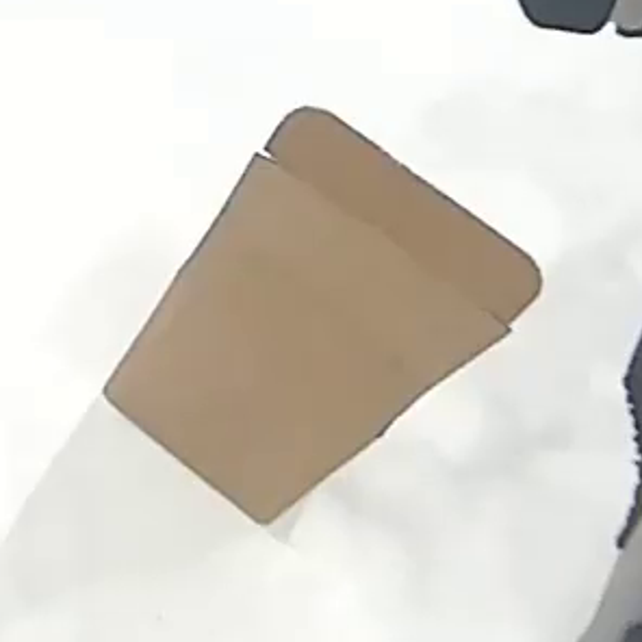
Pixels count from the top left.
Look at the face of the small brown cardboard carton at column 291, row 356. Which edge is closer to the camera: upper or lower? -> The upper edge
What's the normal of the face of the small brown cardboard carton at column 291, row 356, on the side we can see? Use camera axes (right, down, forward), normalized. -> [-0.38, 0.62, -0.69]
